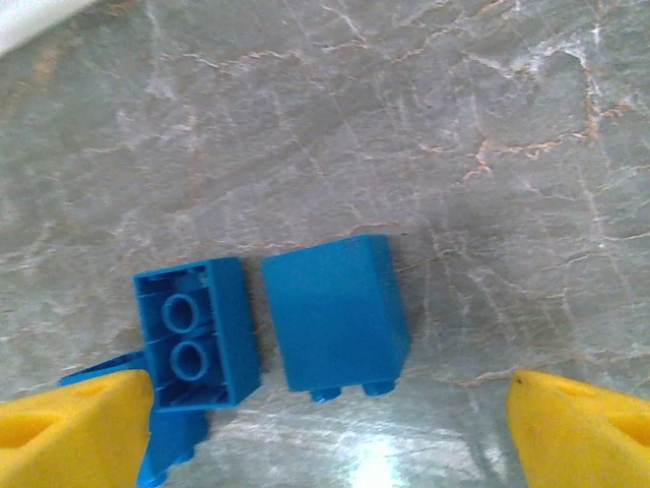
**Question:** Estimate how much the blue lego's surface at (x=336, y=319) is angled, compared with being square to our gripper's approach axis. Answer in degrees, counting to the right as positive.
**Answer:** -19

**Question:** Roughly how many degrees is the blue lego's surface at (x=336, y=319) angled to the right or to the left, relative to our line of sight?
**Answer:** 17° to the left

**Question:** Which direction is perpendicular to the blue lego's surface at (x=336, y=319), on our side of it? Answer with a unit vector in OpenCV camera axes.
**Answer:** (-0.31, 0.02, -0.95)

